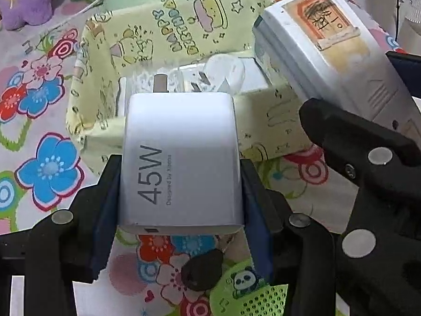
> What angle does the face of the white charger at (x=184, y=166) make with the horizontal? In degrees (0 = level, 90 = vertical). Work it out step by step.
Normal (right, down, forward): x=0.08, y=-0.36, z=-0.93
Up: x=-0.04, y=-0.50, z=-0.87
Result: 11 degrees
